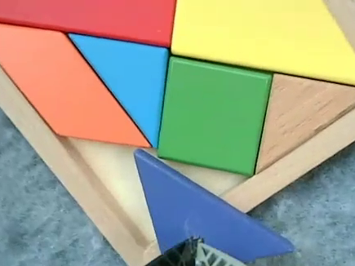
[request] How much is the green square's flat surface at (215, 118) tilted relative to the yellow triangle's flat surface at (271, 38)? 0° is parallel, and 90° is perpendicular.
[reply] 2°
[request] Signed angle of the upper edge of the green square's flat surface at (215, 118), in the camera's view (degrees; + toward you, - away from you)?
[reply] 2
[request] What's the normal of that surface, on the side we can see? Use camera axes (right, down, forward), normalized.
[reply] (-0.19, 0.07, -0.98)
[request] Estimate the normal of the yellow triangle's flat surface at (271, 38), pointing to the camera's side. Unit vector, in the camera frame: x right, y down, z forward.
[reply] (-0.17, 0.05, -0.98)
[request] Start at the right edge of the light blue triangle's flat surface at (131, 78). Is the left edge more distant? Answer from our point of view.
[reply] Yes
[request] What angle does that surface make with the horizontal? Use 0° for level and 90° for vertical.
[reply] 1°
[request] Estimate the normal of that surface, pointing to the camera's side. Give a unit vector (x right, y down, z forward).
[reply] (-0.19, 0.08, -0.98)
